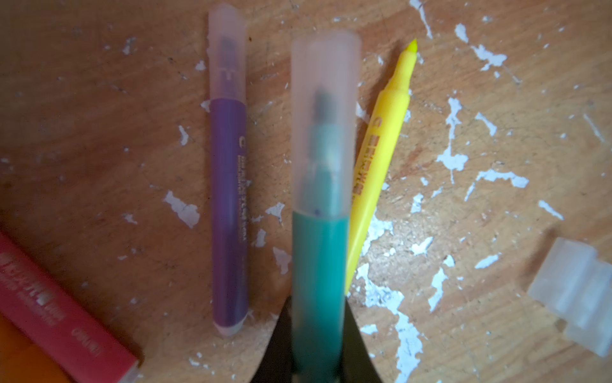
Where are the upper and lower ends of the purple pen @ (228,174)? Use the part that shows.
(226,4) and (230,335)
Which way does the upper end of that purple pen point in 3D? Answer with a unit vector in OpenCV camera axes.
x=0.00, y=-1.00, z=-0.08
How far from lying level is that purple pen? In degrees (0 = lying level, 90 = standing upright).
0 deg
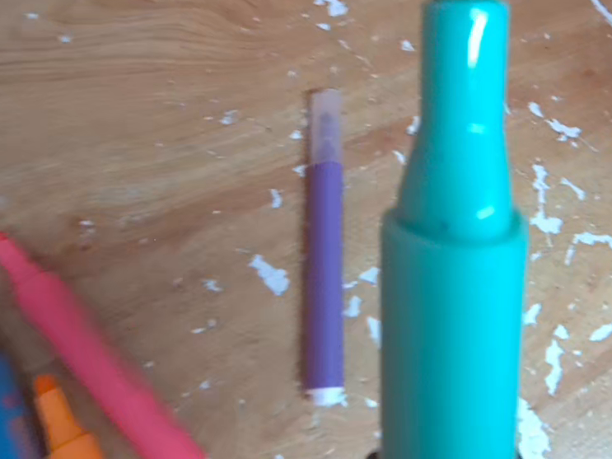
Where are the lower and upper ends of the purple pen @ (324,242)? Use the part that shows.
(325,405) and (323,89)
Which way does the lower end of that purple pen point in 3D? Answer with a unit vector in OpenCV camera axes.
x=0.01, y=0.96, z=-0.27
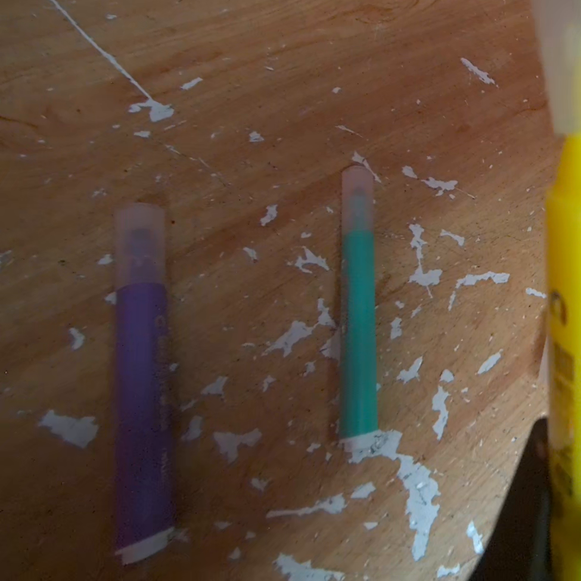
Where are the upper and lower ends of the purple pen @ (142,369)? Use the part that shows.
(139,203) and (145,558)
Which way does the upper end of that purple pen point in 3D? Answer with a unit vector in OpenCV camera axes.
x=-0.15, y=-0.96, z=0.26
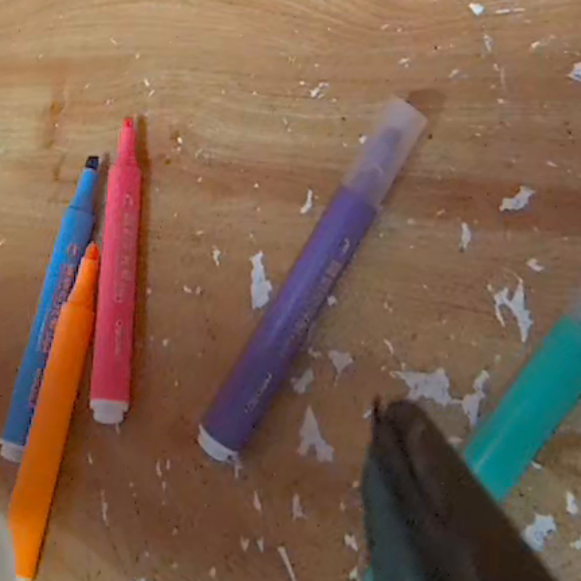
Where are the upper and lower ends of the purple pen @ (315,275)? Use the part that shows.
(412,106) and (211,456)
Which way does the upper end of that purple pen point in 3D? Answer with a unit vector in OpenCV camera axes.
x=0.55, y=-0.83, z=-0.11
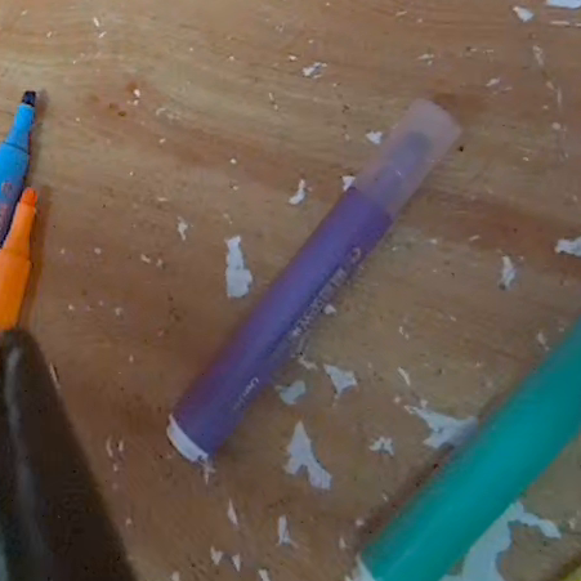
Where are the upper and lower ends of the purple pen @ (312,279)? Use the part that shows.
(447,113) and (175,447)
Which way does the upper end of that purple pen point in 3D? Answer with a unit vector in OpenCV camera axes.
x=0.67, y=-0.75, z=-0.04
